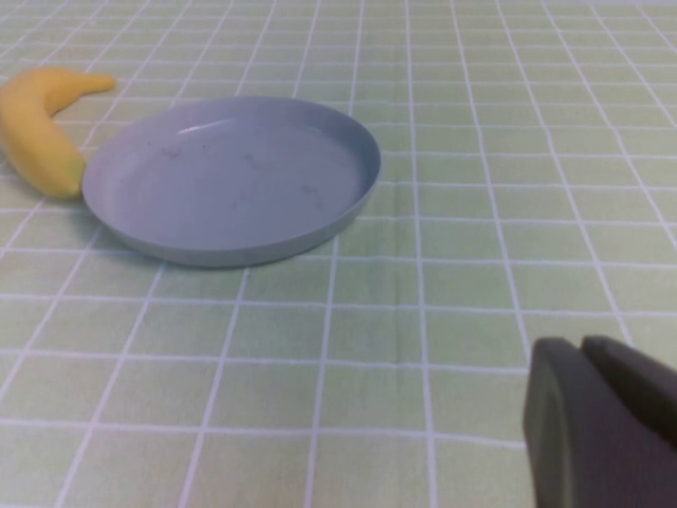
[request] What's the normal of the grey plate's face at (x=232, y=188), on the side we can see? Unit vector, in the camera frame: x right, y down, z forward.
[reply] (0.00, -0.76, -0.65)
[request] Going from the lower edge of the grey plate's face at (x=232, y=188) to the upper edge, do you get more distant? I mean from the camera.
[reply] yep
